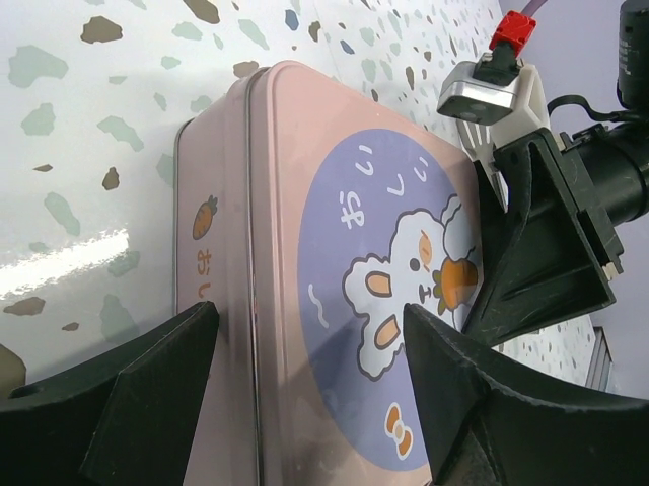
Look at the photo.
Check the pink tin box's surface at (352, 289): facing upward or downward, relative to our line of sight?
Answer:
Up.
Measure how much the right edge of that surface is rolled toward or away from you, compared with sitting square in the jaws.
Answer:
48° away.
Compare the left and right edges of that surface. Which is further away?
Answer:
Right.
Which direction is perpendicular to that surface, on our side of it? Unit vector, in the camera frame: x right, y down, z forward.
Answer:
[0.74, -0.17, -0.65]
